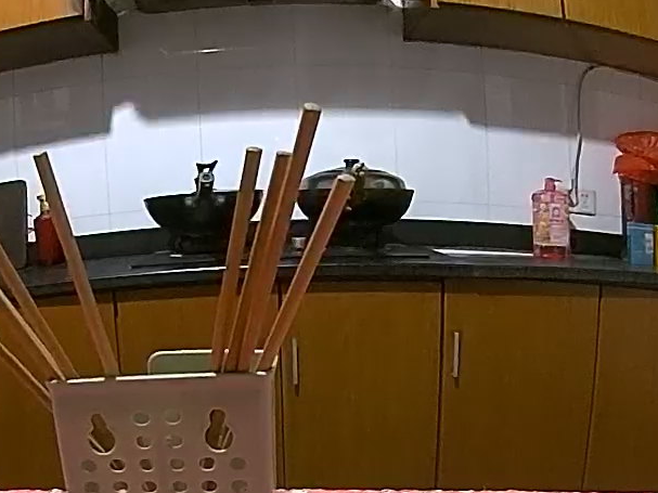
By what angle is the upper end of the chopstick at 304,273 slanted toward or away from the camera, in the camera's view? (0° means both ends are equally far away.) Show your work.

Ends: upper 348,173; lower 261,373
Axis, lower to upper (right, down, forward): x=0.38, y=-0.86, z=-0.33
Result: Toward the camera by 23 degrees

